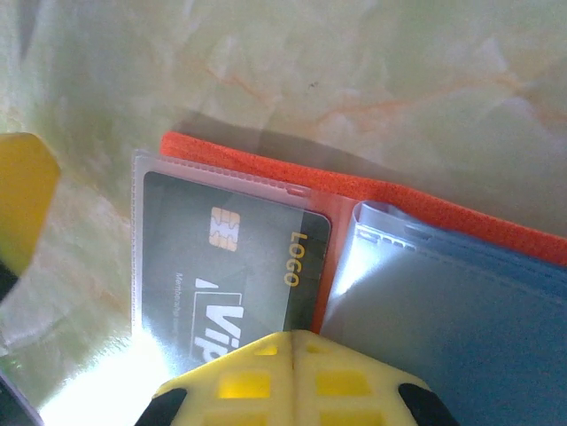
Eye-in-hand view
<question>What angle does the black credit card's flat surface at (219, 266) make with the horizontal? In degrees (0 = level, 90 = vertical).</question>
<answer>10°.</answer>
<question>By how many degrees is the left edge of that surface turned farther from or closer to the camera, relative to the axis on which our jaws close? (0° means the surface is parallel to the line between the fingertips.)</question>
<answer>22° farther.</answer>
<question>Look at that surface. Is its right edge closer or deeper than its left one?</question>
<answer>Closer.</answer>
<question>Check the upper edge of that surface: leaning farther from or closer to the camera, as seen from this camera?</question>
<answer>Closer.</answer>
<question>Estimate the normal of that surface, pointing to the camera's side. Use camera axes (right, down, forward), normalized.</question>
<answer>[-0.38, 0.25, -0.89]</answer>
